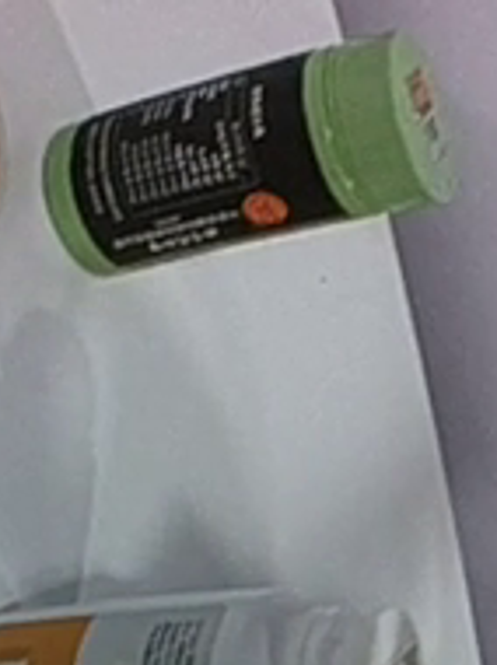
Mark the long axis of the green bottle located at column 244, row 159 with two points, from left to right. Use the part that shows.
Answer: column 52, row 220 and column 440, row 109
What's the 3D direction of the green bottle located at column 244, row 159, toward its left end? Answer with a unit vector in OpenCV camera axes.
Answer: (-0.89, 0.21, 0.40)
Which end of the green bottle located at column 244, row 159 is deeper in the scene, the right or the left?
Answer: Left.
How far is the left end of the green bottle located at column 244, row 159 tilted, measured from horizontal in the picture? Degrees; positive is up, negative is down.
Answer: -16
